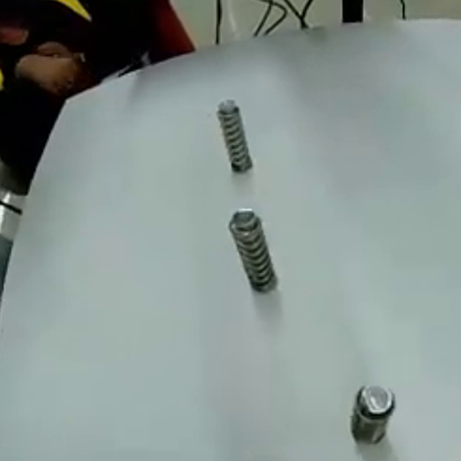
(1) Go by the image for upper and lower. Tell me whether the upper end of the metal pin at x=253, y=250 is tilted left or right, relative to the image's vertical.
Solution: left
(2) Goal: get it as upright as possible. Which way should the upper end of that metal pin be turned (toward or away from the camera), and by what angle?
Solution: turn it 1° toward the camera
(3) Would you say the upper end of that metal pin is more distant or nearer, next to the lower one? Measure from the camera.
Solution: nearer
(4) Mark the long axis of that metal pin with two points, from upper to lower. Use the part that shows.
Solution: x=240, y=210 and x=266, y=290
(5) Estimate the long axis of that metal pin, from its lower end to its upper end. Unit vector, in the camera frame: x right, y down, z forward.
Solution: (-0.24, -0.66, -0.71)
